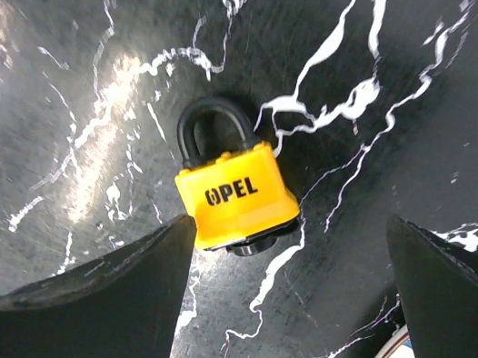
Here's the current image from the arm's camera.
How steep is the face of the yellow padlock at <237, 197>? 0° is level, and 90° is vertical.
14°.
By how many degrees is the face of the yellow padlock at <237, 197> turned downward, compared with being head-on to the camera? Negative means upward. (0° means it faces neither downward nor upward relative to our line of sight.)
8
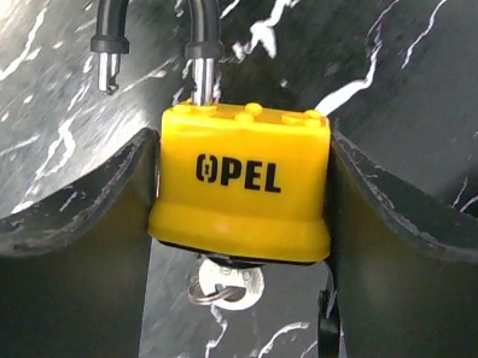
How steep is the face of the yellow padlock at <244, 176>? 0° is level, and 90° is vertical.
11°.
